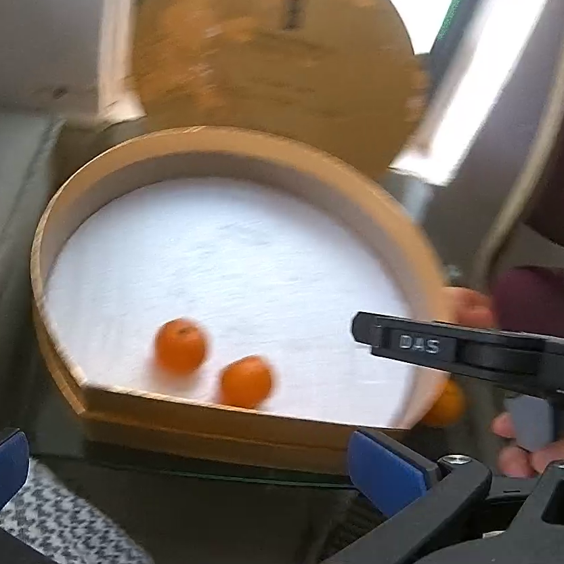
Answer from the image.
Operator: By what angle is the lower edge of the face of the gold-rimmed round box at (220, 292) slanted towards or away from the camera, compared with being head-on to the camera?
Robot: Towards the camera by 38°.
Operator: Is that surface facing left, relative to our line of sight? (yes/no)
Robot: No.
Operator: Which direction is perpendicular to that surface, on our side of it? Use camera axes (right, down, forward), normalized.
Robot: x=0.27, y=-0.62, z=-0.74
